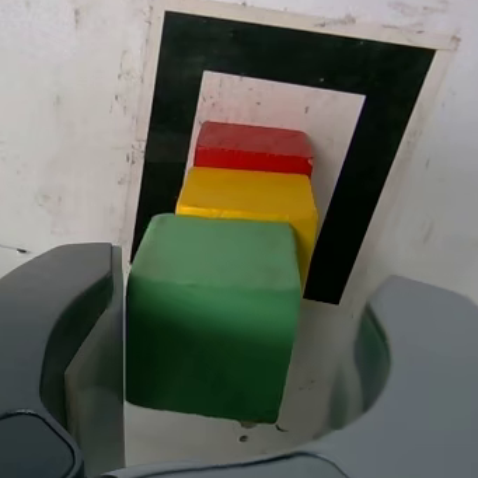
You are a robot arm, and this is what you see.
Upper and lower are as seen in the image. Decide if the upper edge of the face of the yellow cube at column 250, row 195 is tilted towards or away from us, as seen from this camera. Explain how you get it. Normal (right, down, forward): x=0.12, y=-0.93, z=-0.36
Result: away from us
